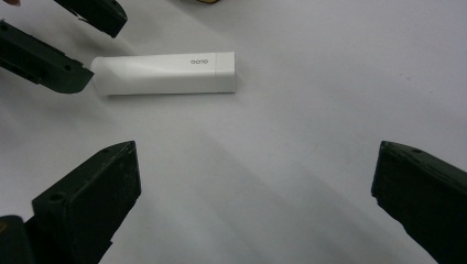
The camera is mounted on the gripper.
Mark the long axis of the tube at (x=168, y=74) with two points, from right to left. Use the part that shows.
(x=236, y=71) and (x=92, y=78)
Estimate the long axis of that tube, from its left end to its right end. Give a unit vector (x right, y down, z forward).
(1.00, -0.05, -0.01)
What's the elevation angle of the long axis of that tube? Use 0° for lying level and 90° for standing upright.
2 degrees
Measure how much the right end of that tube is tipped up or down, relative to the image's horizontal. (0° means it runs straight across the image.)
3 degrees up
